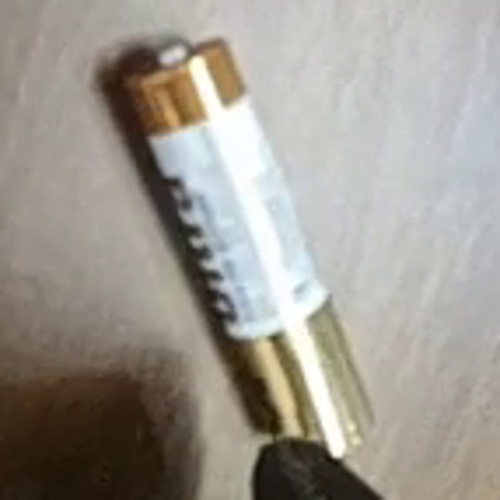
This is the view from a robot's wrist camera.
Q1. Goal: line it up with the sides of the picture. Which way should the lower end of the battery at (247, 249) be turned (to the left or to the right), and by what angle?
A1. Turn it left by 22 degrees.

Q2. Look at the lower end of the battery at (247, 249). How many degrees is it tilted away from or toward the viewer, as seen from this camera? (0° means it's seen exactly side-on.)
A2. Away by 24 degrees.

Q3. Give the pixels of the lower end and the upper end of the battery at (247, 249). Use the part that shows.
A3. (327, 460) and (162, 41)

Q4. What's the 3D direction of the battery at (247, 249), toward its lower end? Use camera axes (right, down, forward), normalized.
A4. (0.35, 0.85, 0.40)

